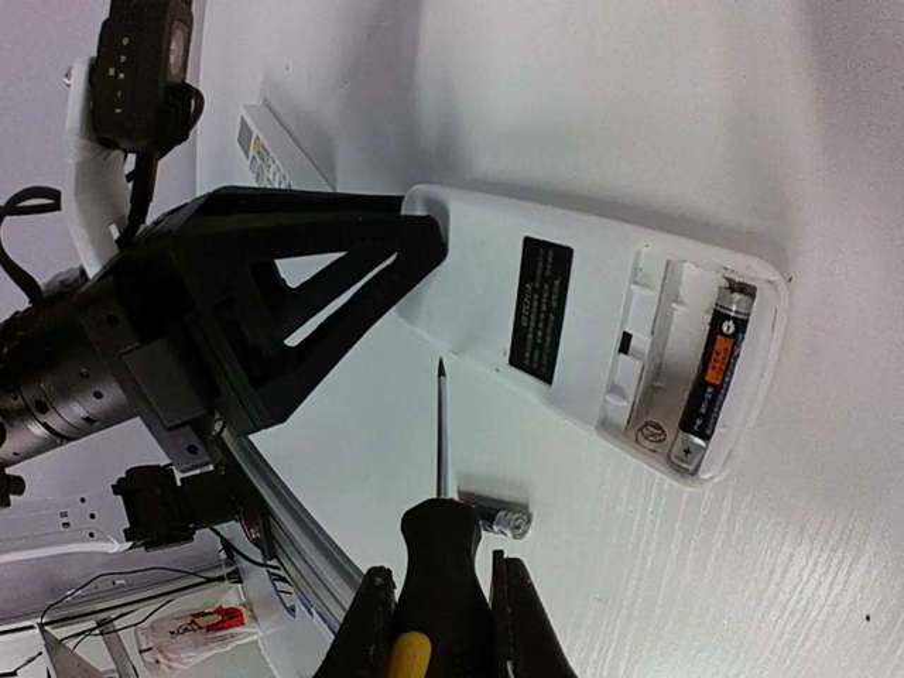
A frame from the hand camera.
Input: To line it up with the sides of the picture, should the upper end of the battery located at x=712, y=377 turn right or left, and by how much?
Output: turn it left by 17°
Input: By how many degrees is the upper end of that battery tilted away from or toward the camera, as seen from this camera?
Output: toward by 16°
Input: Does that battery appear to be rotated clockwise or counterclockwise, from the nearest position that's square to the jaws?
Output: clockwise
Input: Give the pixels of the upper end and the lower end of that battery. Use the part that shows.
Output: x=738, y=281 and x=680, y=471
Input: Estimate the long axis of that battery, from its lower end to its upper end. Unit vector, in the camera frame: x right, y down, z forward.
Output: x=0.13, y=-0.94, z=-0.30
